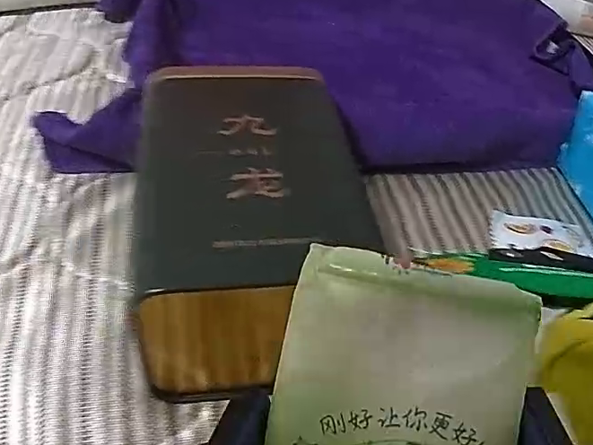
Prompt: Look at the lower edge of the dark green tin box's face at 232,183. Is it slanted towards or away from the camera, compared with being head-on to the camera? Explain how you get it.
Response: Normal (right, down, forward): [0.09, -0.71, -0.70]
Result: towards

